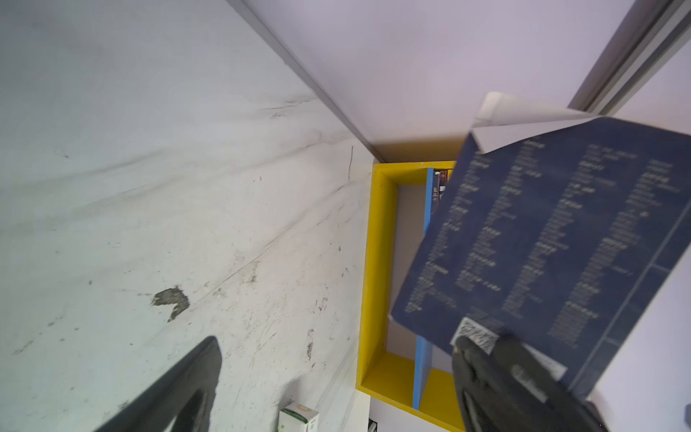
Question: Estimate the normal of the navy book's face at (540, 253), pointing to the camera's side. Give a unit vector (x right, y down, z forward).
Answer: [-0.39, -0.03, -0.92]

